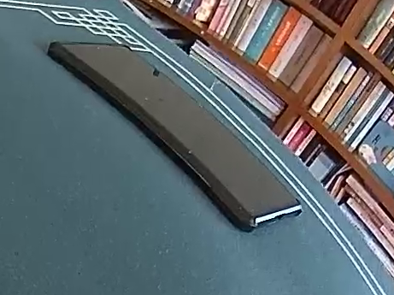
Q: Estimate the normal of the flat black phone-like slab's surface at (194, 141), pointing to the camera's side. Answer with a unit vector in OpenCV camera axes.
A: [0.51, -0.76, -0.41]
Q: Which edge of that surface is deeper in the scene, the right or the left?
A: The right edge.
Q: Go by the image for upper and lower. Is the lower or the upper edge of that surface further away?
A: The upper edge.
